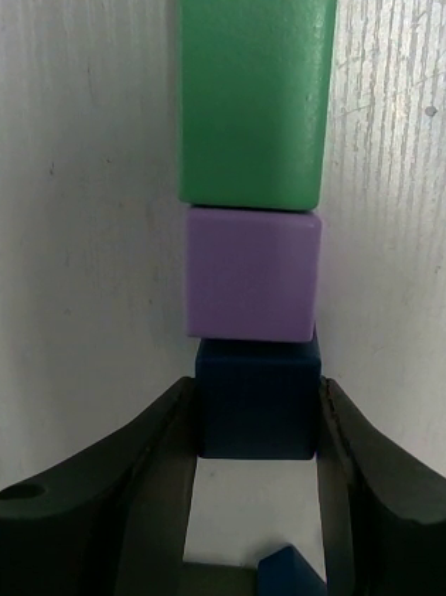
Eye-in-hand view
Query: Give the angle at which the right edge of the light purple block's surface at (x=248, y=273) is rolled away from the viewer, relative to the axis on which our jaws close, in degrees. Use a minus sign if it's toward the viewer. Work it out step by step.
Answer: Normal (right, down, forward): (-0.08, 0.34, -0.94)
Line between the fingertips: (0.99, 0.01, -0.11)
Result: 1
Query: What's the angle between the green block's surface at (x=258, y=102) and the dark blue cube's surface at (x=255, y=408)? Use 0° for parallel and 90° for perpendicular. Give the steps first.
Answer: Normal (right, down, forward): (-0.08, 0.35, -0.93)
Other normal: (-0.07, 0.36, -0.93)
Result: 1°
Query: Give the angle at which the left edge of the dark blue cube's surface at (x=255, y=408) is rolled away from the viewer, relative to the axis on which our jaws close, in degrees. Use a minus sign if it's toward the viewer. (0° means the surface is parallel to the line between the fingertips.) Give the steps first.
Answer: Normal (right, down, forward): (-0.07, 0.36, -0.93)
Line between the fingertips: (0.99, 0.01, -0.11)
Result: -2
